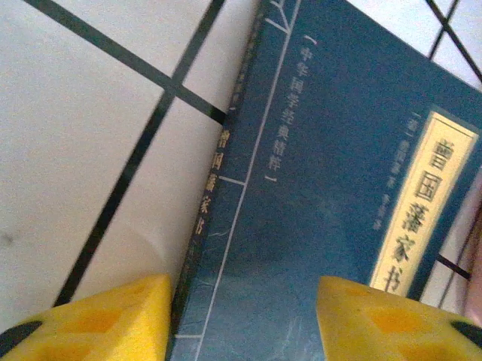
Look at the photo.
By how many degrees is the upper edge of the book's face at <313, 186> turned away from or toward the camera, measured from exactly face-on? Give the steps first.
Normal (right, down, forward): x=0.42, y=0.14, z=-0.90
Result: toward by 12°
